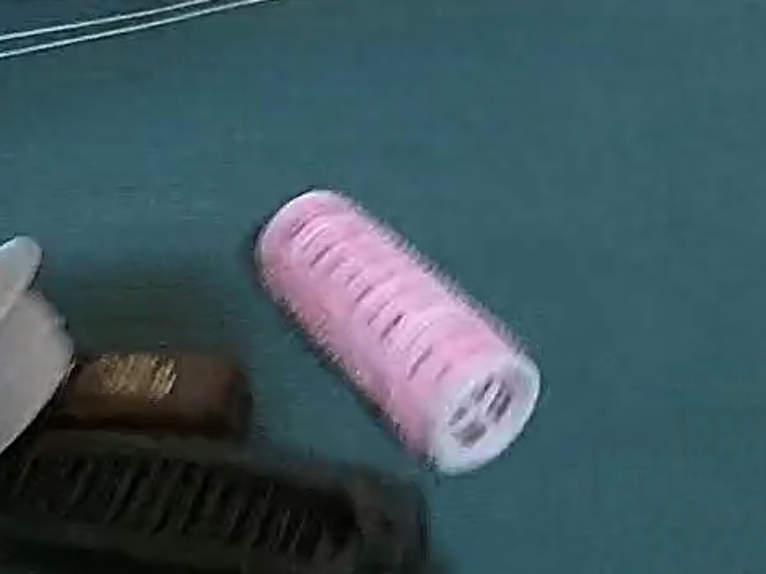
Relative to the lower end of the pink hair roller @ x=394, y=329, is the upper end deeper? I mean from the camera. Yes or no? Yes.
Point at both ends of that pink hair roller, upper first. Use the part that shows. x=278, y=212 and x=508, y=447
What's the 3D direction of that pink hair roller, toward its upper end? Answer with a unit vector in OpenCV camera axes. [-0.55, -0.54, 0.63]
